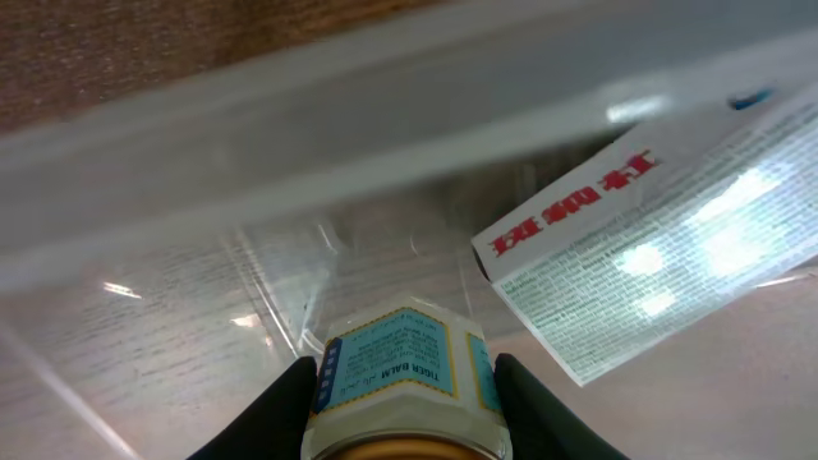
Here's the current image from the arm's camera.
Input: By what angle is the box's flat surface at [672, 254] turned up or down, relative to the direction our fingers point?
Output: down by 3°
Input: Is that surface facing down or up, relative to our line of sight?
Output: down
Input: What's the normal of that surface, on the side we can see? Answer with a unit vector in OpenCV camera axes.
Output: [0.01, 0.48, -0.88]
